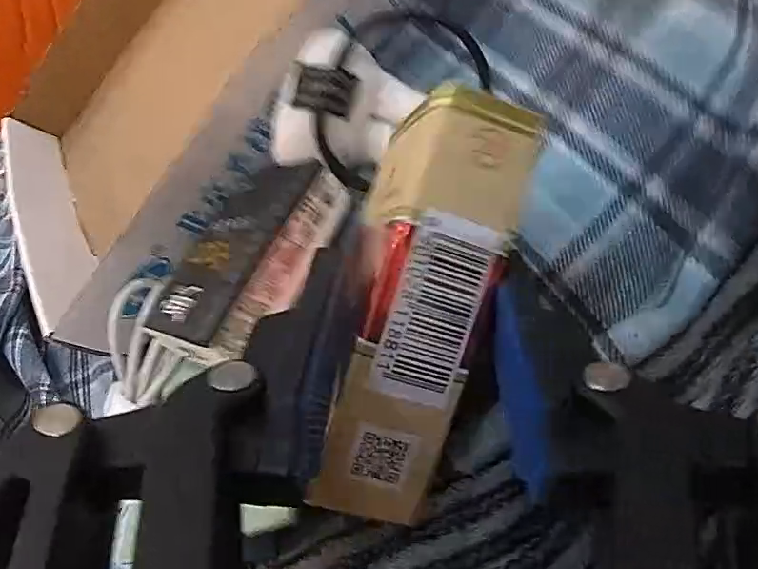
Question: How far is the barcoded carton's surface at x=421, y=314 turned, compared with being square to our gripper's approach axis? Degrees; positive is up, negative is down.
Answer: 26

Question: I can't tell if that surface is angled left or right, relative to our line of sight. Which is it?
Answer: Right.

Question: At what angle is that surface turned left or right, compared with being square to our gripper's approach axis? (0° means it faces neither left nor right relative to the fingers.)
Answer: Right by 7 degrees.

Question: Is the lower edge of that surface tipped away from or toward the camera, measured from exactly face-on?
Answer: Away from the camera.

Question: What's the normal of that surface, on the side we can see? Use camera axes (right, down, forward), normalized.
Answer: (0.08, 0.10, -0.99)

